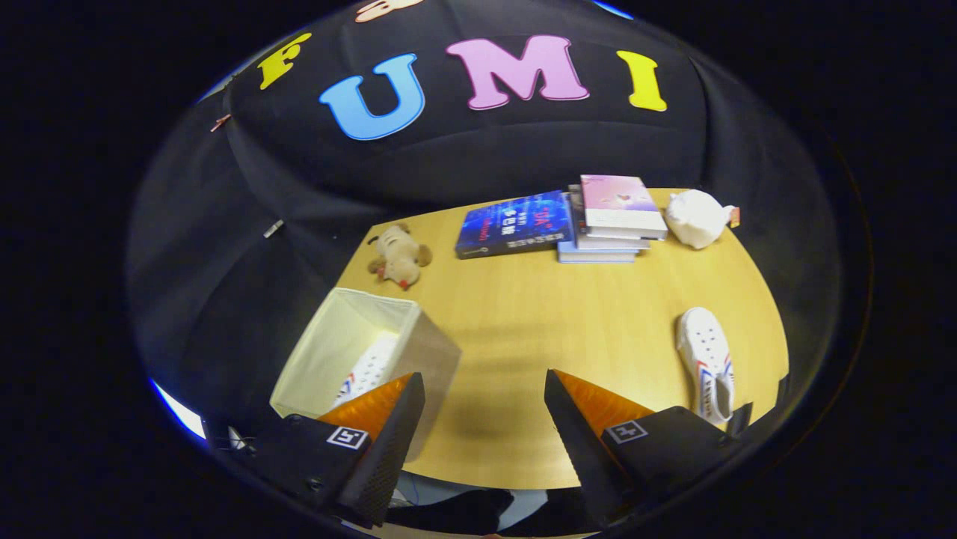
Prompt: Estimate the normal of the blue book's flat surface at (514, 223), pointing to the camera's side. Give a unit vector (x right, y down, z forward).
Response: (-0.40, -0.64, -0.65)

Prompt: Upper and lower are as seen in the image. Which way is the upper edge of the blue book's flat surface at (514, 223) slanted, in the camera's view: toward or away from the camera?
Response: away

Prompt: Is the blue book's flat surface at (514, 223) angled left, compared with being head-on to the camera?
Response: yep

